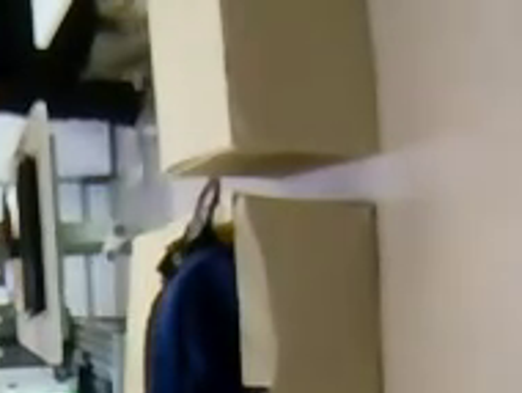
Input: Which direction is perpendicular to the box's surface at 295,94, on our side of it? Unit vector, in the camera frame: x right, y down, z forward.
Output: x=0.27, y=-0.07, z=-0.96
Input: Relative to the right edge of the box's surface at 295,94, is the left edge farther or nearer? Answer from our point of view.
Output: nearer
